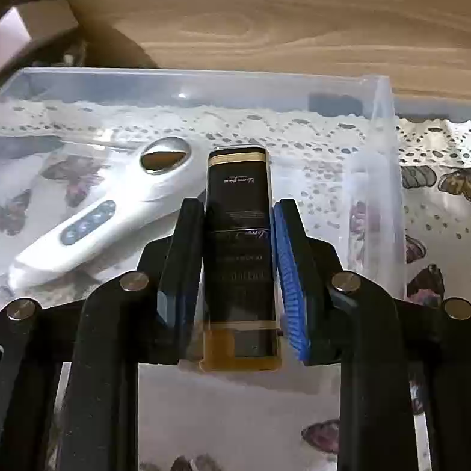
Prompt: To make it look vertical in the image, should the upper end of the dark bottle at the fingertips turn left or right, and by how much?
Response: turn it 1 deg right

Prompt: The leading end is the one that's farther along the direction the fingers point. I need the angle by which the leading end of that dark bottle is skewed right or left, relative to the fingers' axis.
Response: 0 deg

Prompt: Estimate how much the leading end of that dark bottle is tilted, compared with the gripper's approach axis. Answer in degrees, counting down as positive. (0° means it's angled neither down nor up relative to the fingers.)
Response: -35

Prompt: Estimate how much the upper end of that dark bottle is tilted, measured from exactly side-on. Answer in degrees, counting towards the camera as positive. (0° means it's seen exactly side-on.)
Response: -21

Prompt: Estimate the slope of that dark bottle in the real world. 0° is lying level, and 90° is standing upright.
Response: 5 deg

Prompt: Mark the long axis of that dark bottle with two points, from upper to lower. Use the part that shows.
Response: [238, 145] and [240, 371]

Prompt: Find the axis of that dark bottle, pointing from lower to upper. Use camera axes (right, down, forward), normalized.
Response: [0.00, -0.92, 0.39]

